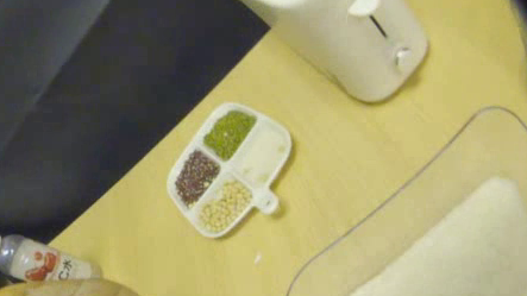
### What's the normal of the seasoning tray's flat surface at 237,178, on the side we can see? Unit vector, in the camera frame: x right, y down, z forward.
(-0.54, -0.50, -0.68)

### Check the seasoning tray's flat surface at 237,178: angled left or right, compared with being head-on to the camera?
Left.

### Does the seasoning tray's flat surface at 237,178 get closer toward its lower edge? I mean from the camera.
Yes.

